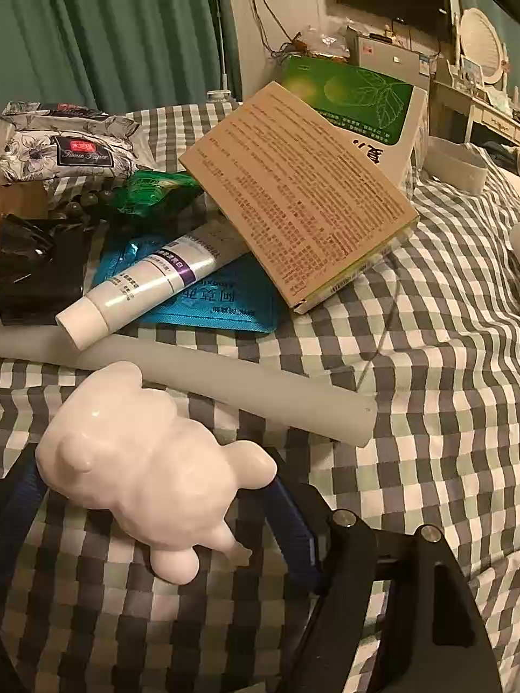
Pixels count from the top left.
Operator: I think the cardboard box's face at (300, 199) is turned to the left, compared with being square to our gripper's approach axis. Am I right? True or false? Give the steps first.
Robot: Normal (right, down, forward): [-0.31, 0.06, -0.95]
Fingers: [-0.31, -0.21, 0.93]
Result: True
